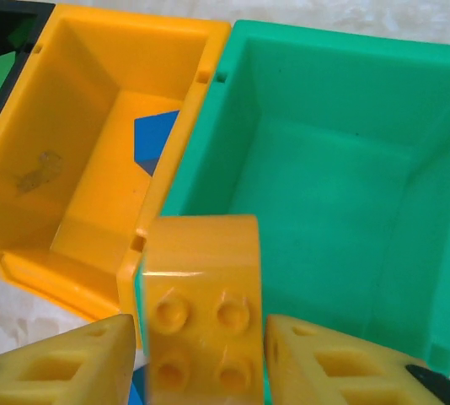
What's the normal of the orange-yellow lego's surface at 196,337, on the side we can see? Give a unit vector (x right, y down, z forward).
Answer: (0.05, 0.10, -0.99)
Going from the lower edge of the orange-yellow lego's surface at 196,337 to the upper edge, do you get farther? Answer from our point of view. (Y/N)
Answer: N
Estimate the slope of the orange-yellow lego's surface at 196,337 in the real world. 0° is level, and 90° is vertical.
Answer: 23°.
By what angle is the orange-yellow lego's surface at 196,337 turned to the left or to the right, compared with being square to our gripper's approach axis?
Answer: 2° left.
